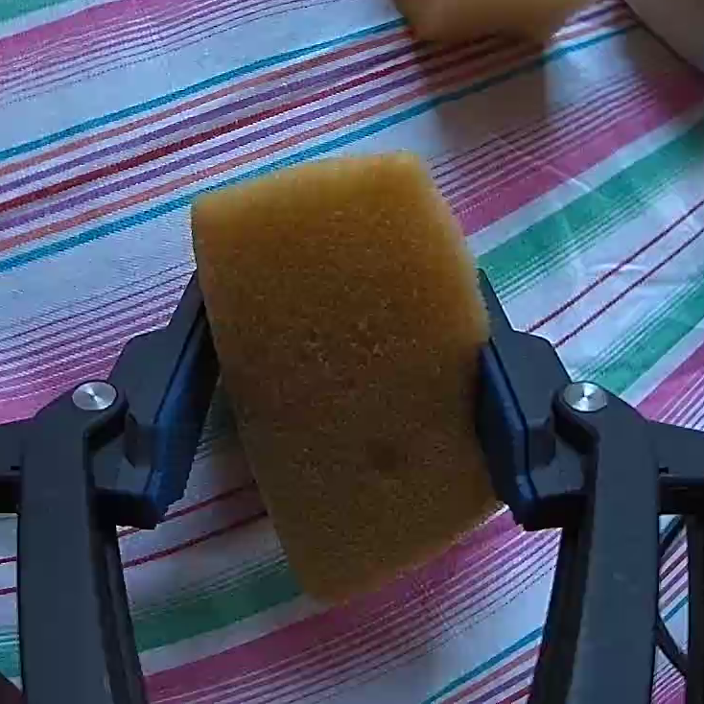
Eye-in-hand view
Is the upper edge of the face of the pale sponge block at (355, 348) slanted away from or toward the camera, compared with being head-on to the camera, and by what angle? toward by 4°
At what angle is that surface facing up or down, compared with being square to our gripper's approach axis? up by 32°
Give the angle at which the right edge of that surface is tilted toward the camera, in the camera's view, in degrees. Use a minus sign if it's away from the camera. -5
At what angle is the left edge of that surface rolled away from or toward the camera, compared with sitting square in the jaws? toward by 3°
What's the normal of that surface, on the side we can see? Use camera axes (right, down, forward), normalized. (0.08, 0.08, -0.99)
